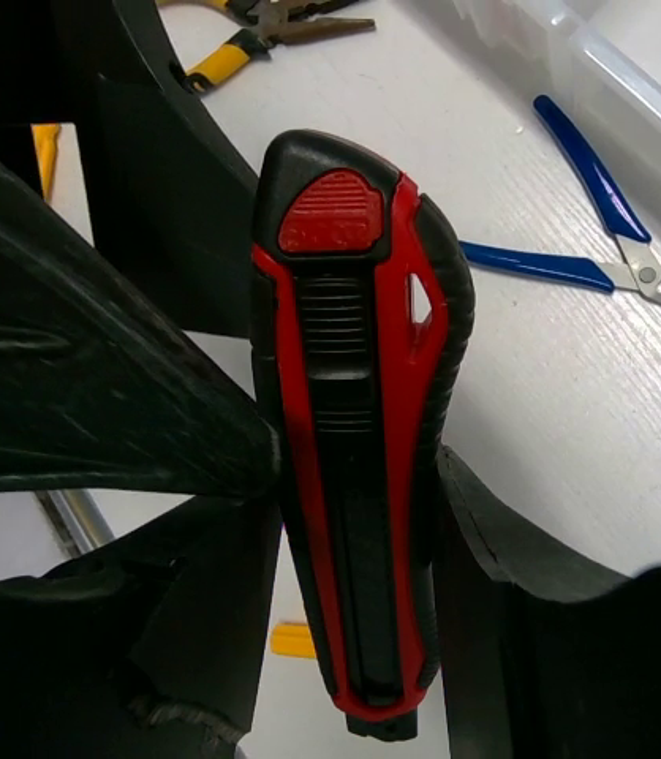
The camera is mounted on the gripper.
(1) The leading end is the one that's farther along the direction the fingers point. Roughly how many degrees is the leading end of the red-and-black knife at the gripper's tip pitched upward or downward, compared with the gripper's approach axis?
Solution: Up by 64°
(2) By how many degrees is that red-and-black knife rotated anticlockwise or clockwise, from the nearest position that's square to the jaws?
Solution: Anticlockwise by 3°
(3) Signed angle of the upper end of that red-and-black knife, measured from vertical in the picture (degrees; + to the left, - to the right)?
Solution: 3
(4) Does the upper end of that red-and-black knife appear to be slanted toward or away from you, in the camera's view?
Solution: Toward
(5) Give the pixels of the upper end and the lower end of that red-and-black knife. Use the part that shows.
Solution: (344, 129) and (377, 741)
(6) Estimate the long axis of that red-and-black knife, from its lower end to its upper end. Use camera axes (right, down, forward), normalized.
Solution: [-0.07, -0.92, -0.40]
